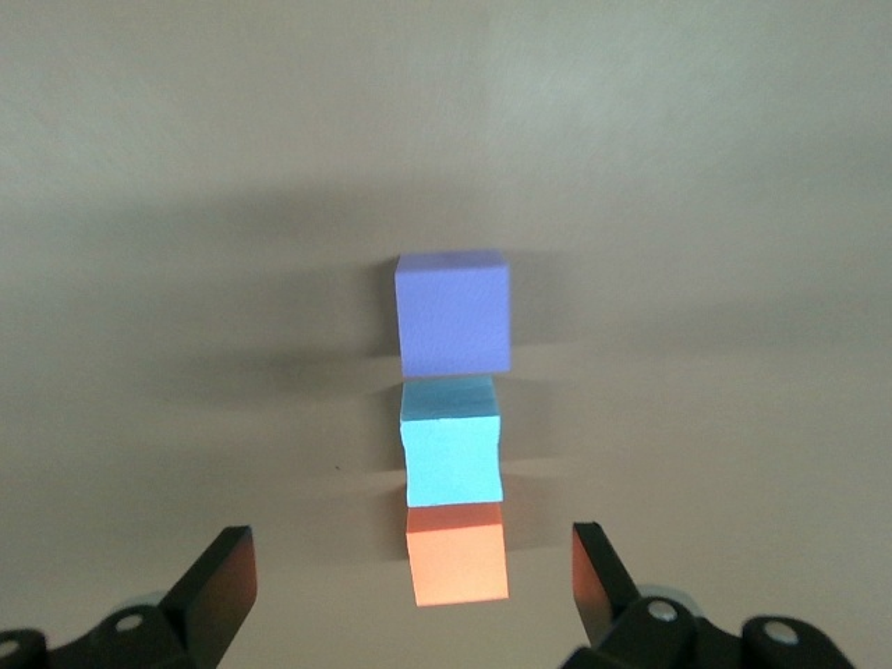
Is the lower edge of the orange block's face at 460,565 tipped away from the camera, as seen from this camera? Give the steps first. Normal (right, down, forward): [0.03, 0.29, -0.96]
Result: Yes.
